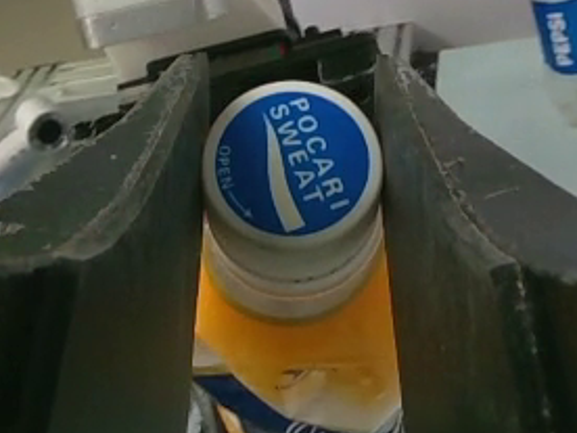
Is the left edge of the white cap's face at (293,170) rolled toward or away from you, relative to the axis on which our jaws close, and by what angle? 0 degrees
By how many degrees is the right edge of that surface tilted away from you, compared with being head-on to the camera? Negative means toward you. -1
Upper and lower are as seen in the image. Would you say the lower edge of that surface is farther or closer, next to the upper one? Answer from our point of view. closer
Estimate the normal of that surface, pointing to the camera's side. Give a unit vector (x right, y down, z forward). [-0.02, -0.38, -0.92]
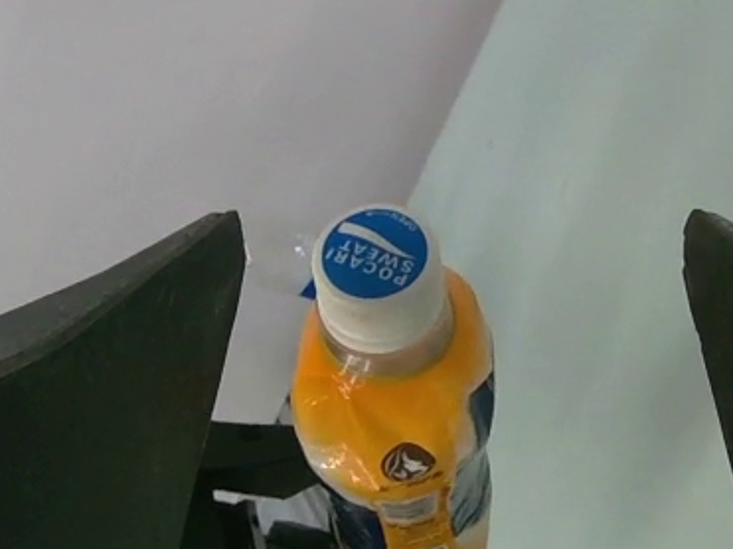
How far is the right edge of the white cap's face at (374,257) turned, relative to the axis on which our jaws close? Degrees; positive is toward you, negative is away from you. -6
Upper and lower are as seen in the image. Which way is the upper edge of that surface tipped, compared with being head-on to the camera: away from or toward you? away from me
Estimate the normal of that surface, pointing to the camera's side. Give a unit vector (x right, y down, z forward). [-0.02, -0.41, -0.91]
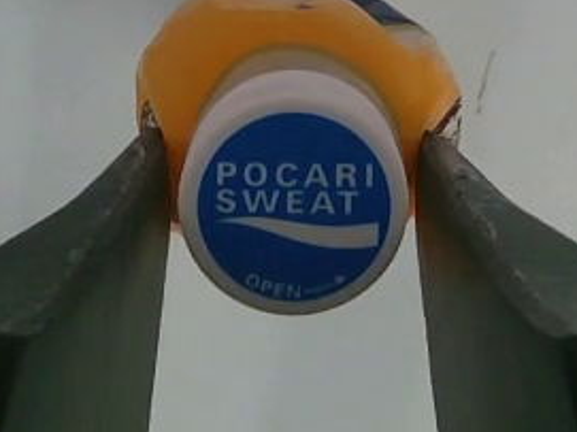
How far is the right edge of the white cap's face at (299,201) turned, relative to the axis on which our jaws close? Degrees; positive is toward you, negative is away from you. 0
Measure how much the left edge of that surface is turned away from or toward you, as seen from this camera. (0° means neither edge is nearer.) 0 degrees
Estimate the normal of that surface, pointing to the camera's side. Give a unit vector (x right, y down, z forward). [-0.02, 0.39, -0.92]
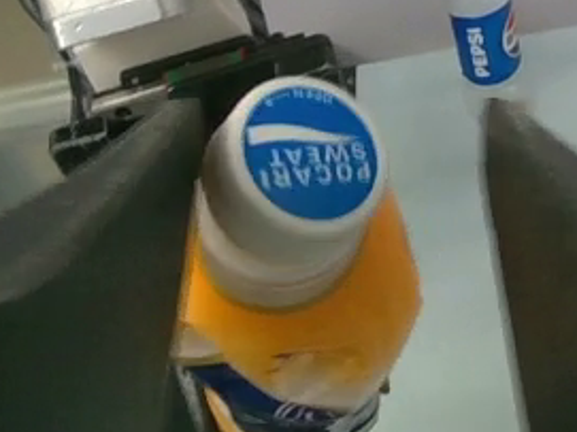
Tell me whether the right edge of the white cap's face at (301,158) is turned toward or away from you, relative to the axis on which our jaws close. away from me
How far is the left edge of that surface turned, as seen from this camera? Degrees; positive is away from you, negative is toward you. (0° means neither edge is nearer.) -22
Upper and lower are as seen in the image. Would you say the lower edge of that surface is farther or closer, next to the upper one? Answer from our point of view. closer
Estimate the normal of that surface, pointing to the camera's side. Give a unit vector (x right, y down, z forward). [0.33, -0.31, -0.89]
